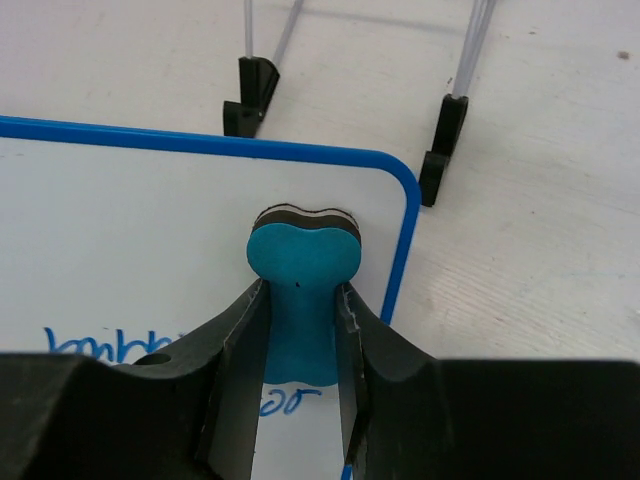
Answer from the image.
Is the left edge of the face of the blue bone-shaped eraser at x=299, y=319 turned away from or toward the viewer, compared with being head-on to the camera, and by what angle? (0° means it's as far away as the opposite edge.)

6 degrees away from the viewer

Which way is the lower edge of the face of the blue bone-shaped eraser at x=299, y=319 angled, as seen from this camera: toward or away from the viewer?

Away from the viewer

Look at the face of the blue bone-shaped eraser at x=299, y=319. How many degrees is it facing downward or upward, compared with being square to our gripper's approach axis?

29 degrees upward

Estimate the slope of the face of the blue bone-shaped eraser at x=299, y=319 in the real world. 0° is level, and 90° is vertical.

37 degrees

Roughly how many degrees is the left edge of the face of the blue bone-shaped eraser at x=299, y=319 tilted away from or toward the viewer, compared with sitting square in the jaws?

2 degrees away from the viewer

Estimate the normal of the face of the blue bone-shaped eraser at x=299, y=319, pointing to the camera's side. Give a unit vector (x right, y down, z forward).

(-0.04, 0.36, -0.93)

